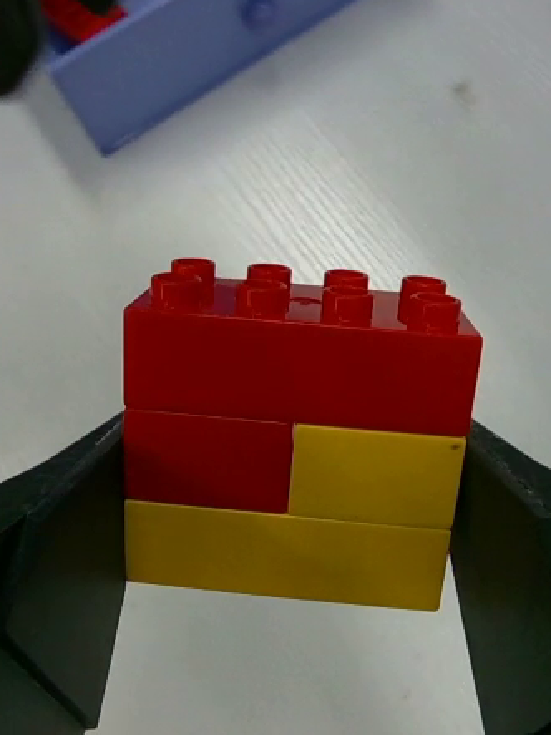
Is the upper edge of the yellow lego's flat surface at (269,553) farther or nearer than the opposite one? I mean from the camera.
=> Nearer
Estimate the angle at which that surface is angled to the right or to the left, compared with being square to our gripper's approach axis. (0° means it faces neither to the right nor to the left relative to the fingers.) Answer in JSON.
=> {"direction": "left", "degrees": 2}
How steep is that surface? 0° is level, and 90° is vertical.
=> 32 degrees
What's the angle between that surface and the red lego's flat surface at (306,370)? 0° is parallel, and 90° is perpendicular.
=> 1 degree
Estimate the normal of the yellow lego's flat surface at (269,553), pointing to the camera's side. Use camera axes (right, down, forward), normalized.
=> (-0.06, 0.33, -0.94)
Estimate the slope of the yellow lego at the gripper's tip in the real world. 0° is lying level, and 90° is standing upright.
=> 5 degrees
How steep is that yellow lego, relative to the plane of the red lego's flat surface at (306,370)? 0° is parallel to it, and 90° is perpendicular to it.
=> 1 degree
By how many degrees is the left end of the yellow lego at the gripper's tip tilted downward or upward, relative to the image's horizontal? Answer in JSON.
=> {"direction": "up", "degrees": 5}
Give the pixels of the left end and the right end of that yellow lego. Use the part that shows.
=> (120,541) and (448,572)
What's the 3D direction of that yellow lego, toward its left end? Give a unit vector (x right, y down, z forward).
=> (-1.00, -0.09, 0.03)
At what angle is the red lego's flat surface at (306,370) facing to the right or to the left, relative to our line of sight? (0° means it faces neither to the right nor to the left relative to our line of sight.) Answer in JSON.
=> {"direction": "left", "degrees": 2}
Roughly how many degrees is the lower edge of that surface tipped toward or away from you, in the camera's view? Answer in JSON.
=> {"direction": "away", "degrees": 19}
